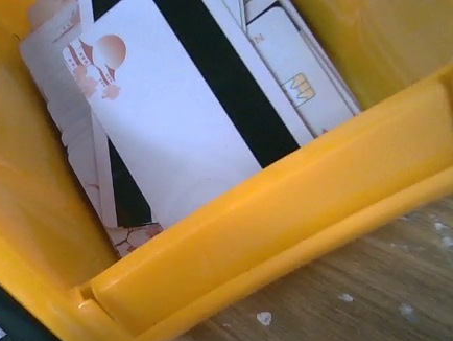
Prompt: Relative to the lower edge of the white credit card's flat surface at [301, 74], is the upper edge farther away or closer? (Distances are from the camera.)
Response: farther away

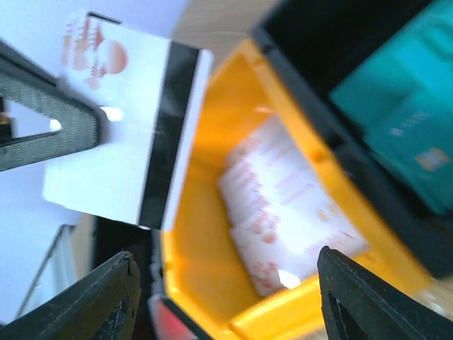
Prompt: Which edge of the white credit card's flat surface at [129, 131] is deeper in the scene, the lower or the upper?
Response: lower

